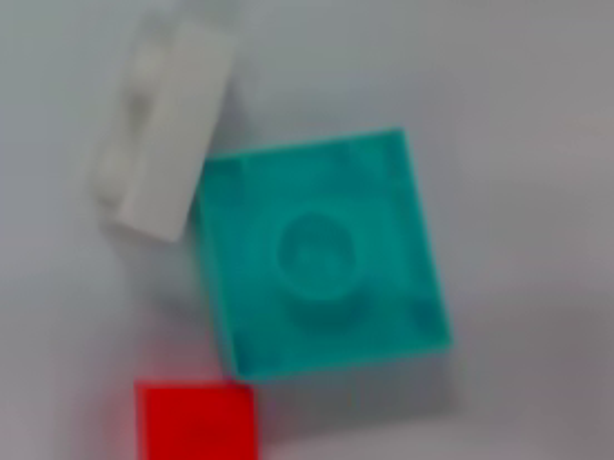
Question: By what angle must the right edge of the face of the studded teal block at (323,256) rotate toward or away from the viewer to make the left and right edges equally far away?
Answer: turn it 15 degrees toward the viewer

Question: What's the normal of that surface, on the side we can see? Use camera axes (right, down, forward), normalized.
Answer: (0.26, -0.02, -0.97)

